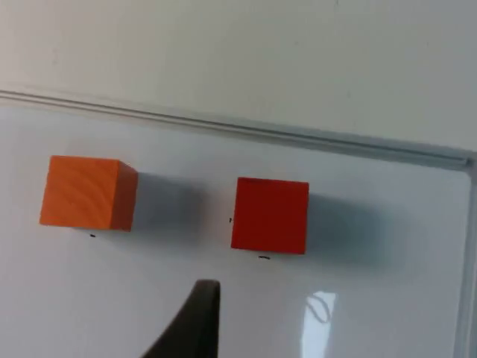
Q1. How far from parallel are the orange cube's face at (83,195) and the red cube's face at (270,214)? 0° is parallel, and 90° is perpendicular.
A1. 1°

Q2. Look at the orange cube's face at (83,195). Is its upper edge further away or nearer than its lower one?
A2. further away

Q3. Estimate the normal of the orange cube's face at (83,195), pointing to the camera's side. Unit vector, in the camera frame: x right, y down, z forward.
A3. [-0.04, -0.20, -0.98]

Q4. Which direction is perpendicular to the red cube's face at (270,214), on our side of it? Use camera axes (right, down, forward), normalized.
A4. [-0.06, -0.19, -0.98]

